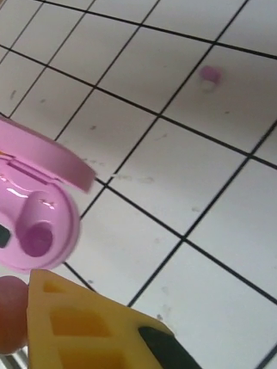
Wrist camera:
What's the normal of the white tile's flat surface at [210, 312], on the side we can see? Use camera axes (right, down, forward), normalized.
(-0.27, -0.31, -0.91)
